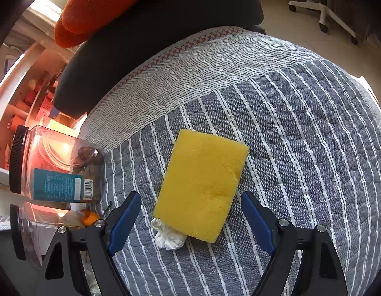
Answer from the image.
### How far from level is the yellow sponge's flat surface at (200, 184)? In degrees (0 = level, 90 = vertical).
8 degrees

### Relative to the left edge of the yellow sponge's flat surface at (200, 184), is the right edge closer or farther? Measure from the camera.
Closer

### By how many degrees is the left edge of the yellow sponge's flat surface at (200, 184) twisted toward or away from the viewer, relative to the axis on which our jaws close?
Away from the viewer by 14 degrees

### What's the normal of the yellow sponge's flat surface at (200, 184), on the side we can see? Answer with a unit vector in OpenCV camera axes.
[-0.24, -0.21, -0.95]

